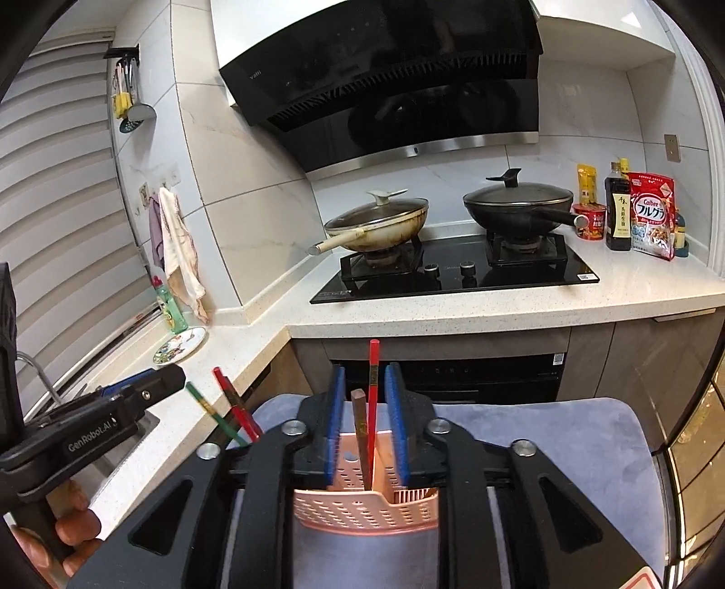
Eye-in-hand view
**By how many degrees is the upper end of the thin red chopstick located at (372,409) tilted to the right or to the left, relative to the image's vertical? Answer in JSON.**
{"direction": "right", "degrees": 2}

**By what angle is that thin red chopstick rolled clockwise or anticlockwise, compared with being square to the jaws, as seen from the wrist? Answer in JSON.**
{"direction": "clockwise", "degrees": 1}

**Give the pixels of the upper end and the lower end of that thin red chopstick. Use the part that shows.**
(374,339) and (369,478)

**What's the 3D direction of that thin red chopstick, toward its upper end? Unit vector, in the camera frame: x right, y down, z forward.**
(0.02, -1.00, -0.06)

